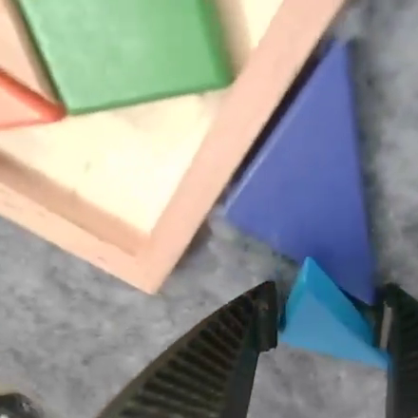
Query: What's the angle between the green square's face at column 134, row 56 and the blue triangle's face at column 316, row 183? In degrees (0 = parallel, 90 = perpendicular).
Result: 1 degree
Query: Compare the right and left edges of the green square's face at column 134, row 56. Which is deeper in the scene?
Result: left
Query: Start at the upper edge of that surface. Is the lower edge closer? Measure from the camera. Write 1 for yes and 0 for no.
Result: 0
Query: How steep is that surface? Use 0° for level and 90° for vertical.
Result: 1 degree
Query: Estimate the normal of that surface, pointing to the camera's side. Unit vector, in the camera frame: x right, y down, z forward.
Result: [-0.24, 0.47, -0.85]
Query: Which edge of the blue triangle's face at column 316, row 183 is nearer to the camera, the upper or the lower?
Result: upper
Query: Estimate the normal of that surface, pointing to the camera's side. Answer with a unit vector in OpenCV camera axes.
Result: [-0.23, 0.46, -0.86]
